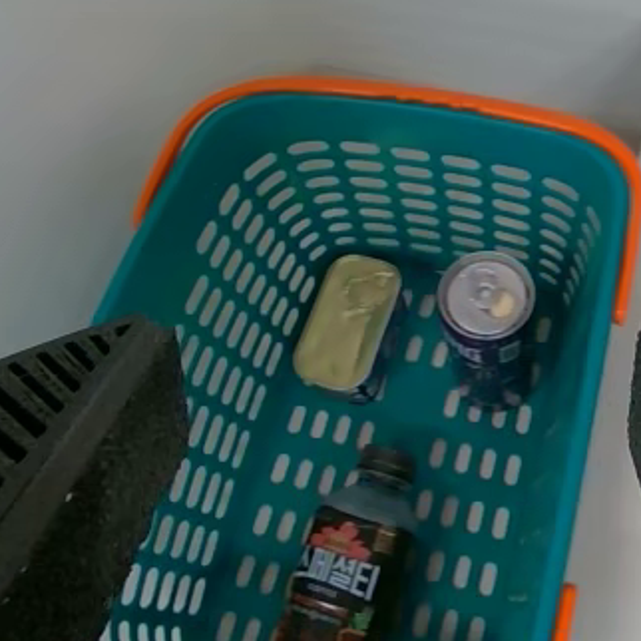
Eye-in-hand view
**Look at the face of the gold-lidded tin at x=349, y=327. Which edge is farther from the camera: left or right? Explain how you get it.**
Normal (right, down, forward): (-0.22, -0.38, -0.90)
Result: the left edge

